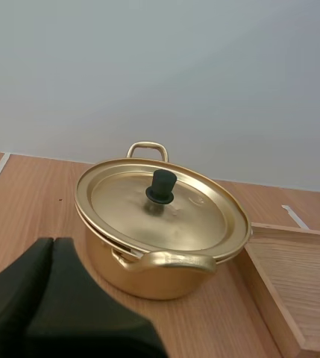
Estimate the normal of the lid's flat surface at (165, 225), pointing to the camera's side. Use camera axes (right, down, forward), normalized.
[0.24, -0.86, -0.45]
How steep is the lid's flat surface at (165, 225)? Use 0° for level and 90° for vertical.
1 degree
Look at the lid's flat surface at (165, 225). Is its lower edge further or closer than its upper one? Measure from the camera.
closer
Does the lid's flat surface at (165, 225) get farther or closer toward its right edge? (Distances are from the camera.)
farther
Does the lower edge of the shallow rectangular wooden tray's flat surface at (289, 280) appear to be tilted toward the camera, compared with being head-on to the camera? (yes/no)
yes
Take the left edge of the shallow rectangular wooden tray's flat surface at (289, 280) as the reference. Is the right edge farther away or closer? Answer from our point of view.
farther away
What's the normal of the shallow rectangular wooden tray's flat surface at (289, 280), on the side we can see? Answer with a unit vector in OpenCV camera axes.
[0.23, -0.85, -0.47]
